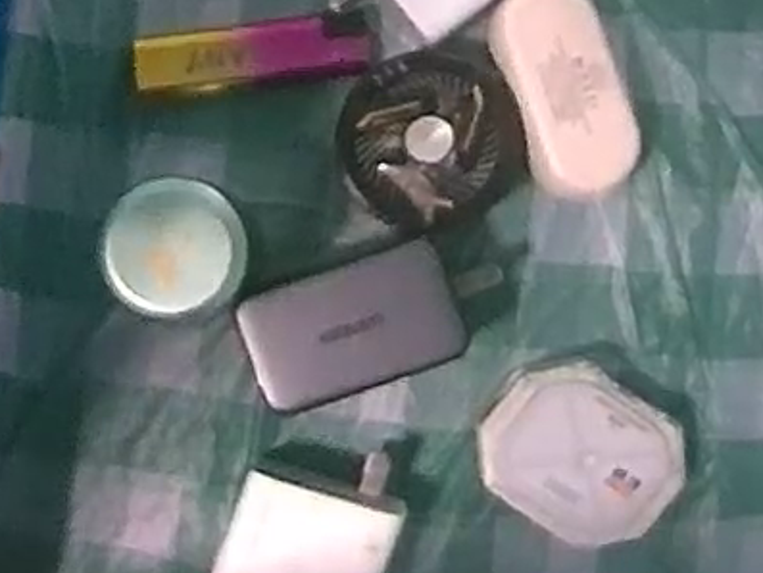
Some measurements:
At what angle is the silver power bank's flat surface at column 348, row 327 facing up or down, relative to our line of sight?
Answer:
5° down
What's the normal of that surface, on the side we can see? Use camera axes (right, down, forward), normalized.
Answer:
[0.01, 0.05, -1.00]
